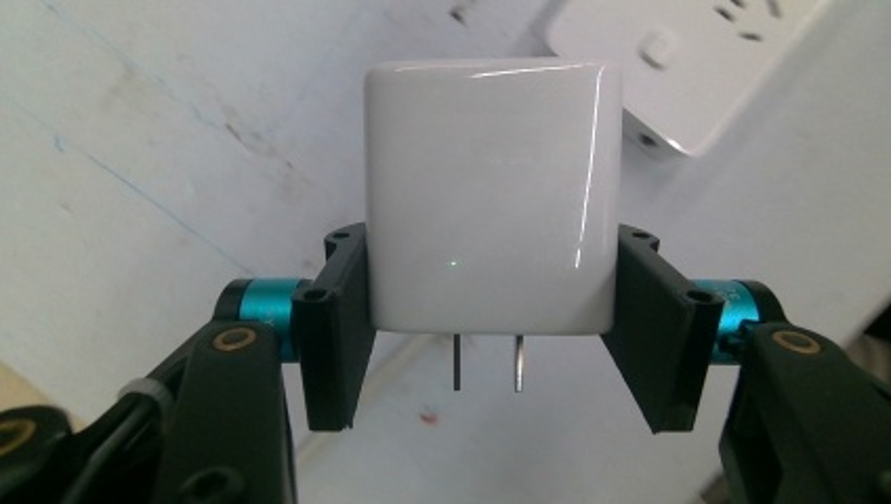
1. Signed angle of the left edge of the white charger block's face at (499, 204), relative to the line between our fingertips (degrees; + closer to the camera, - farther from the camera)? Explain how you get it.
Normal (right, down, forward): [-0.05, 0.14, -0.99]
Line between the fingertips: [1.00, 0.00, 0.00]
Result: -3
